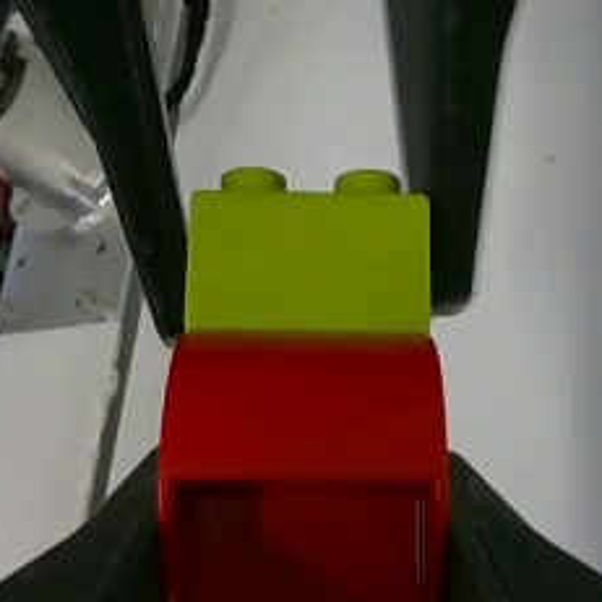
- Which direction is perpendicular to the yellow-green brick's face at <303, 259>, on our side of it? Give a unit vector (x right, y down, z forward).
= [-0.03, -0.25, -0.97]
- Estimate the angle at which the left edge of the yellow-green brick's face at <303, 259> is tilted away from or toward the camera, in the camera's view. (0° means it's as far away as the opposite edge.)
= 1 deg away
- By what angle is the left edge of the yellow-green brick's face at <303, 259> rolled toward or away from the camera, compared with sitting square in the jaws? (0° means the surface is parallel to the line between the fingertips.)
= 1 deg away
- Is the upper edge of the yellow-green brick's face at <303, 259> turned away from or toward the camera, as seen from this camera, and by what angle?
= 17 deg away
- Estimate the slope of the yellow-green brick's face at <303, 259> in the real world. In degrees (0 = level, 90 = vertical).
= 32 deg
